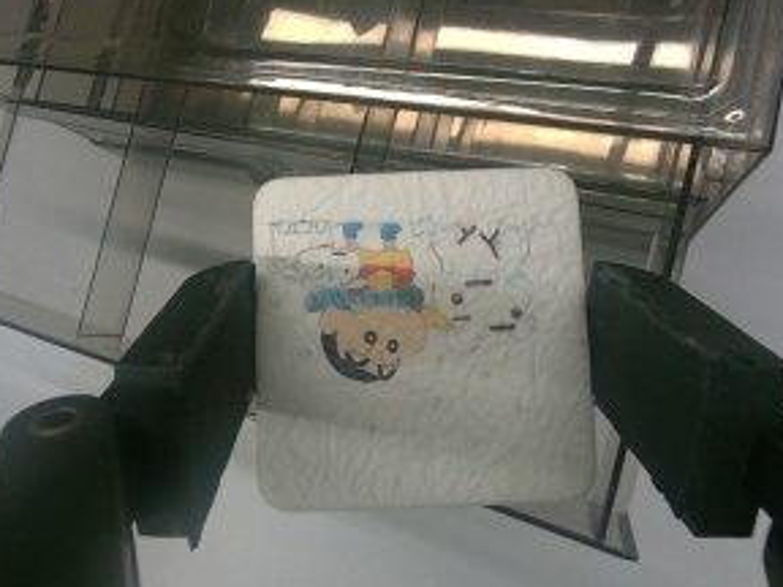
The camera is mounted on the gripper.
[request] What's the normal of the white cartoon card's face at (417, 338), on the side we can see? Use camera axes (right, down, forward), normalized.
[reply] (0.02, -0.02, -1.00)
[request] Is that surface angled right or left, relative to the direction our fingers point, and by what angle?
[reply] 1° left
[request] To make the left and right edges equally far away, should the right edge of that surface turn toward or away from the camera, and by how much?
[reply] turn it 4° toward the camera
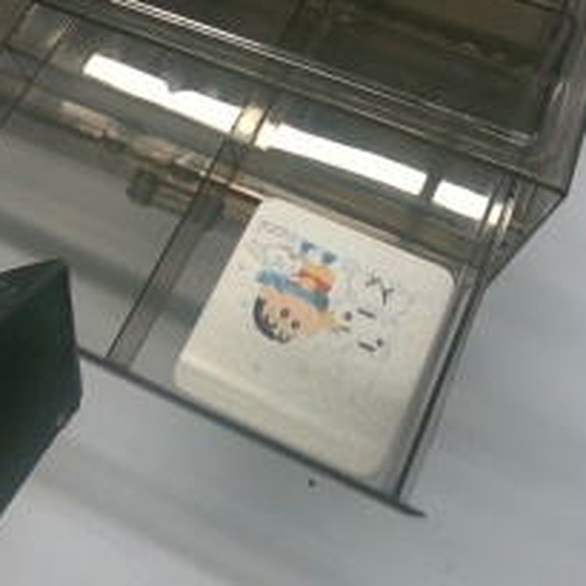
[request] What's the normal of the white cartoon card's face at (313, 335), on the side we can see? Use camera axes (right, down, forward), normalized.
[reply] (-0.04, -0.32, -0.95)
